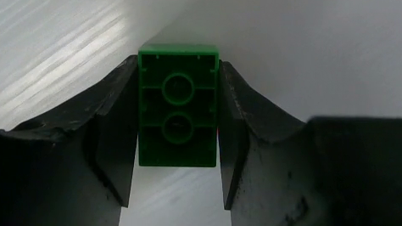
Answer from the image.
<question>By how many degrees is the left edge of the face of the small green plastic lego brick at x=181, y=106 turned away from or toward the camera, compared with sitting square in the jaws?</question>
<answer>2 degrees toward.</answer>
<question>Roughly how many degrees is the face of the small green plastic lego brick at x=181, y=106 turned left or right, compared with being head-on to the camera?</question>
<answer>0 degrees.</answer>
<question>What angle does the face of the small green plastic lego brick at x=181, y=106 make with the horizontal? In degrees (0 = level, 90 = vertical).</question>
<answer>7 degrees.</answer>
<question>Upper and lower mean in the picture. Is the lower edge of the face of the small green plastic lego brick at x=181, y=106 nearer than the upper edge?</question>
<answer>No.</answer>
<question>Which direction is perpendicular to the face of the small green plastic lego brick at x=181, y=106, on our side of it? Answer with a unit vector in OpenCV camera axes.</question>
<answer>x=0.06, y=0.24, z=-0.97</answer>
